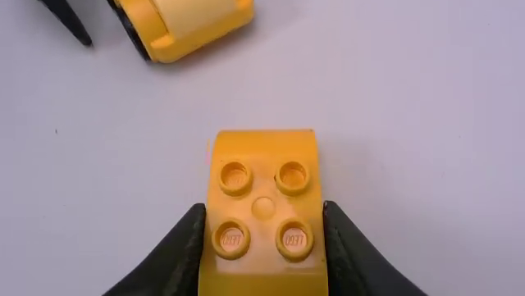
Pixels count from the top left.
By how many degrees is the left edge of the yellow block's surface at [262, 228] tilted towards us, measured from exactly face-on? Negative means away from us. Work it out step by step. Normal (right, down, forward): x=-0.10, y=-0.36, z=-0.93
Result: -6
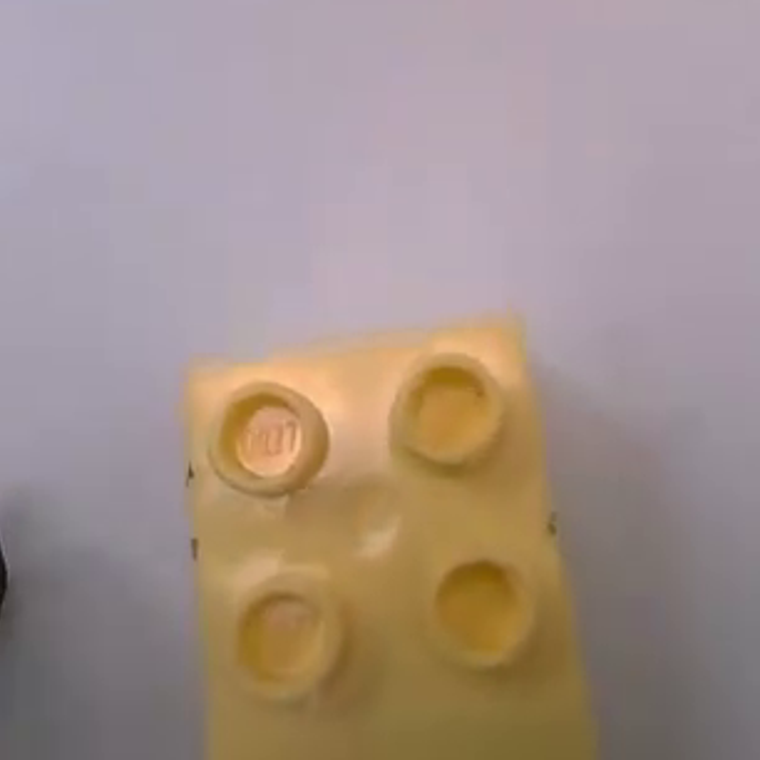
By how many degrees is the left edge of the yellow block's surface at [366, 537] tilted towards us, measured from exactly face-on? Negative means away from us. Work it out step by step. Normal (right, down, forward): x=-0.01, y=-0.06, z=-1.00
Result: -1
